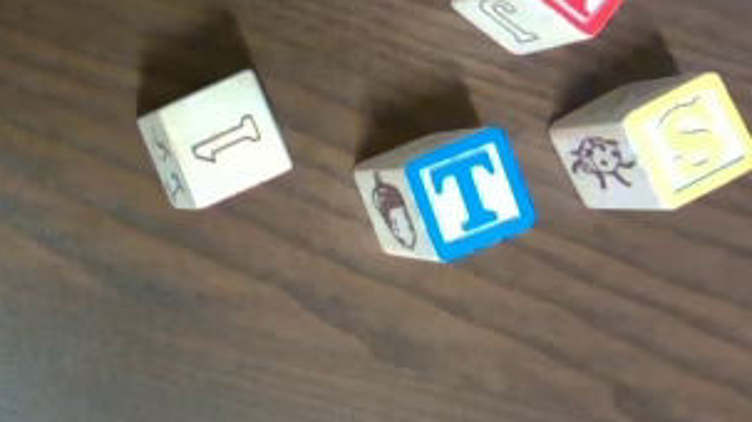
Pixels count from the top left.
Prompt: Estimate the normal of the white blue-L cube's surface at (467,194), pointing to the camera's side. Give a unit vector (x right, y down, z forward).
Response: (0.44, 0.01, -0.90)

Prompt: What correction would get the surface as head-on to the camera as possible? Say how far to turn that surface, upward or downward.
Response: 0 deg

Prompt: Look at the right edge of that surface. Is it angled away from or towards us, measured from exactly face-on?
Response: away from us

